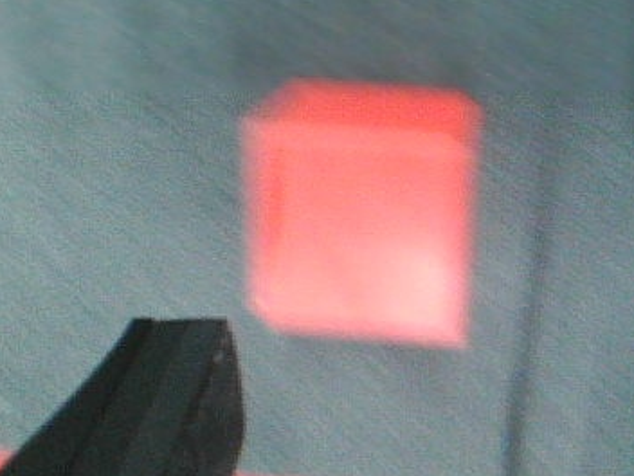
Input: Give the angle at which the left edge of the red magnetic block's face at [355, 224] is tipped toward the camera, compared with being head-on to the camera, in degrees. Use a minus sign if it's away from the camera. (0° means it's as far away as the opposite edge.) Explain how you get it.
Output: Normal (right, down, forward): x=-0.26, y=0.28, z=-0.92
Result: -13
